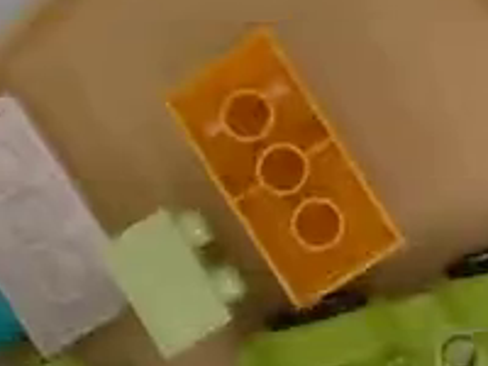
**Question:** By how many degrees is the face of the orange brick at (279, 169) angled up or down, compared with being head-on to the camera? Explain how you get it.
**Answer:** Normal (right, down, forward): (-0.15, -0.02, -0.99)
Result: 2° up

